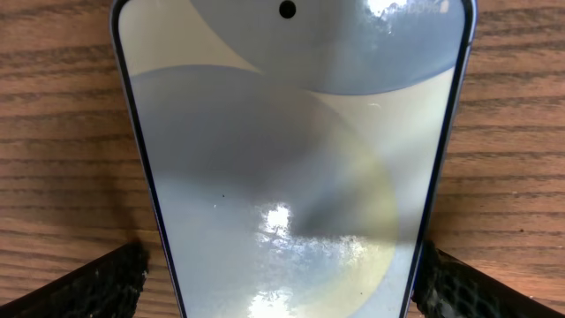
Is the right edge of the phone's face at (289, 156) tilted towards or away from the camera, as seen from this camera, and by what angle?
0 degrees

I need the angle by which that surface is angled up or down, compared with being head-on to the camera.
down by 24 degrees

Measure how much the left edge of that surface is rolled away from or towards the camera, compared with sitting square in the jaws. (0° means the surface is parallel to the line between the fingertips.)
away from the camera by 1 degree

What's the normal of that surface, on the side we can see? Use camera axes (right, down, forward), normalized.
x=-0.03, y=0.42, z=-0.91

